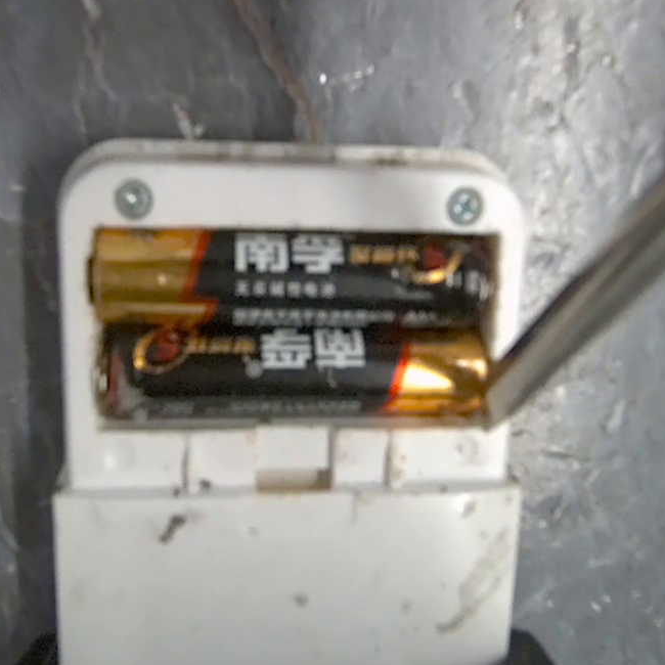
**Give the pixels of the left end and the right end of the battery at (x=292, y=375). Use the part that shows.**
(x=99, y=380) and (x=487, y=371)

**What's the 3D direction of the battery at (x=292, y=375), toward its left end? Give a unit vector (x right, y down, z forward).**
[-0.98, 0.02, -0.18]

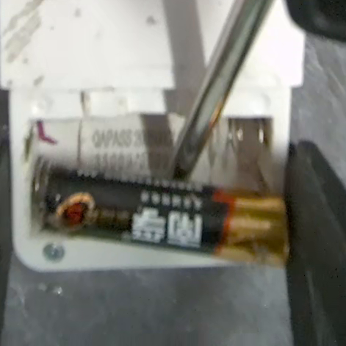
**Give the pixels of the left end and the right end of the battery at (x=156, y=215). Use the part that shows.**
(x=29, y=196) and (x=288, y=233)

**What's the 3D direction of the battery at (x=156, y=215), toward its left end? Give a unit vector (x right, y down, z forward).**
[-0.99, -0.10, -0.03]

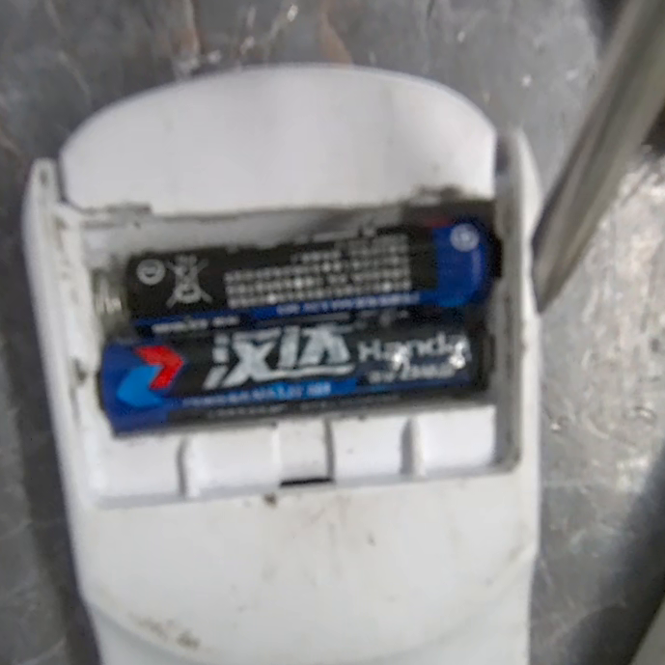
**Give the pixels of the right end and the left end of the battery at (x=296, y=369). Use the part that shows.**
(x=488, y=348) and (x=100, y=391)

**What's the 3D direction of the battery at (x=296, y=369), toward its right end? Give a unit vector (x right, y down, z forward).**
[0.99, -0.10, 0.08]

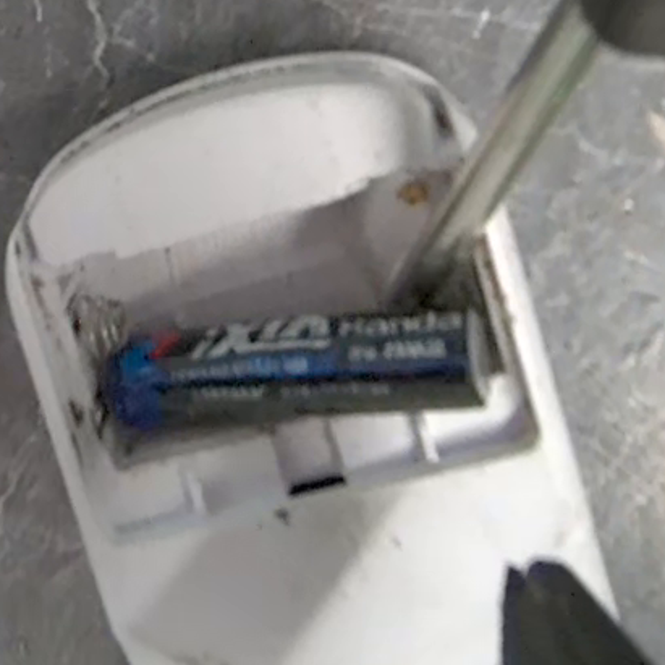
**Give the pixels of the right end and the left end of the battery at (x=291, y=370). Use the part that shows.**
(x=489, y=348) and (x=101, y=391)

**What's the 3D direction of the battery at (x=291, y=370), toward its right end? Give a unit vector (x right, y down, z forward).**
[0.98, -0.13, -0.17]

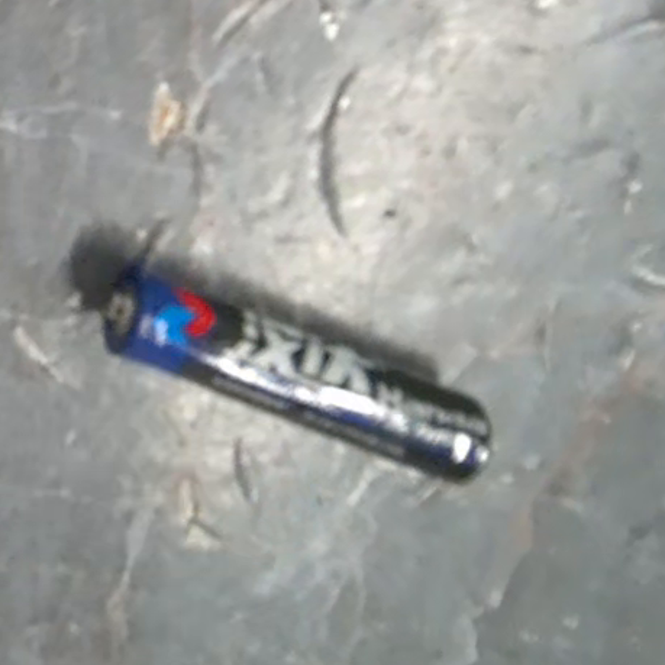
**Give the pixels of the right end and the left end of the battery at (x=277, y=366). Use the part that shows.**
(x=488, y=451) and (x=101, y=295)

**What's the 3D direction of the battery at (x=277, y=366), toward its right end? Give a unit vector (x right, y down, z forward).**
[0.80, 0.28, 0.53]

